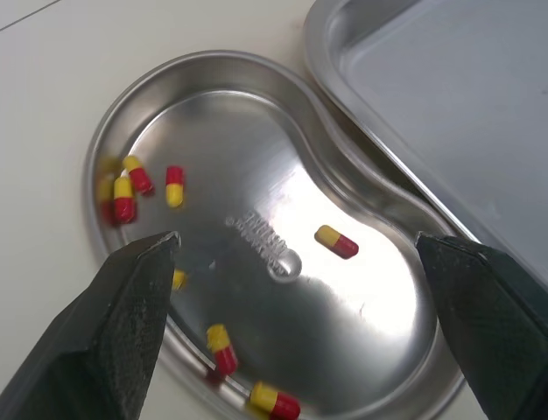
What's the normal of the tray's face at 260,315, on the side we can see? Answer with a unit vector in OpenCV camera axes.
x=-0.01, y=-0.30, z=-0.96
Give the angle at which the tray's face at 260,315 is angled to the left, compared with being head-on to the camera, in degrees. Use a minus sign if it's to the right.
3
